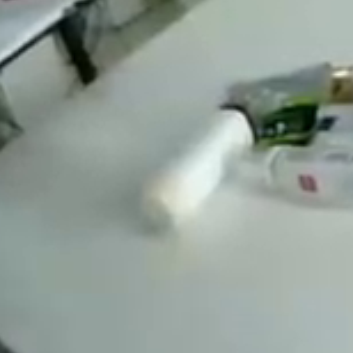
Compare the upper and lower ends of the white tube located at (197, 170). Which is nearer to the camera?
The lower end.

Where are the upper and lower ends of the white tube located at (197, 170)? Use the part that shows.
(244, 115) and (149, 223)

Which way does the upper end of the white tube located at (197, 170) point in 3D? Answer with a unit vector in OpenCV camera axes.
[0.60, -0.66, 0.45]

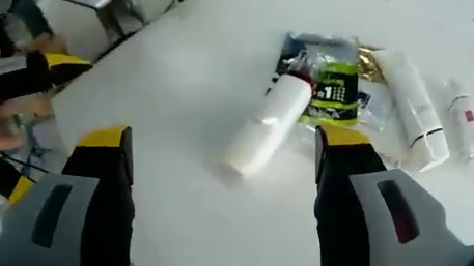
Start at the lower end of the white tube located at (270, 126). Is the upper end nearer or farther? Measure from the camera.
Farther.

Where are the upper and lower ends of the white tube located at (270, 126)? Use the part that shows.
(303, 79) and (234, 170)

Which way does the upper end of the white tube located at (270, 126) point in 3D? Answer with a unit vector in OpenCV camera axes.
[0.63, -0.74, 0.23]

